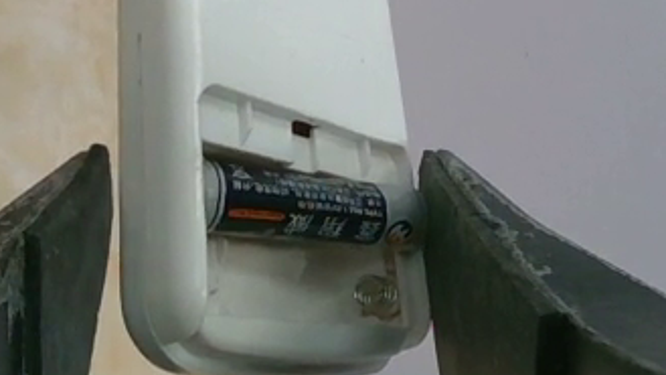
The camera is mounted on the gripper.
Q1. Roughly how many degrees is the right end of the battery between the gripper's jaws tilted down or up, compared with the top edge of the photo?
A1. 6 degrees down

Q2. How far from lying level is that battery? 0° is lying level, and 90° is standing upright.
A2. 14 degrees

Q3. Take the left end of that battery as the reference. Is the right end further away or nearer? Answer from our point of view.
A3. further away

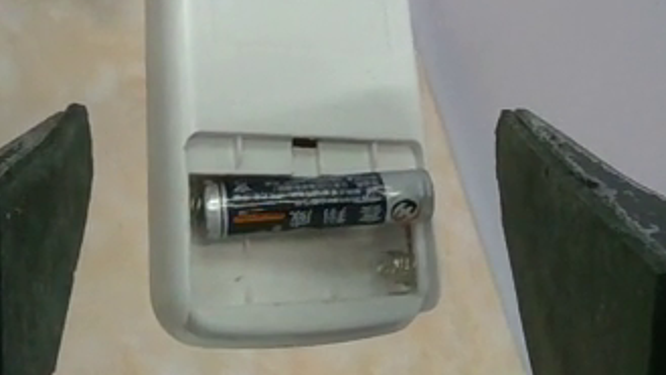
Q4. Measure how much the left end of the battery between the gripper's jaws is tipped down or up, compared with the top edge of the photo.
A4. 3 degrees down

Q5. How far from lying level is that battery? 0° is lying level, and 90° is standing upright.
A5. 23 degrees

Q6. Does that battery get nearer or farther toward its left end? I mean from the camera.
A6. nearer

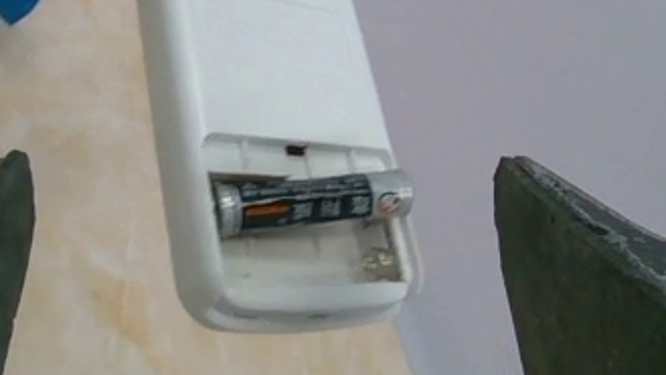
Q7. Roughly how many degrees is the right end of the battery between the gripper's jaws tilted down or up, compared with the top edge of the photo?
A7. 5 degrees up

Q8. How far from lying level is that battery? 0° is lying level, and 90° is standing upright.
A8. 21 degrees

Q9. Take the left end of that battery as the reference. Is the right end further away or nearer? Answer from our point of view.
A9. further away

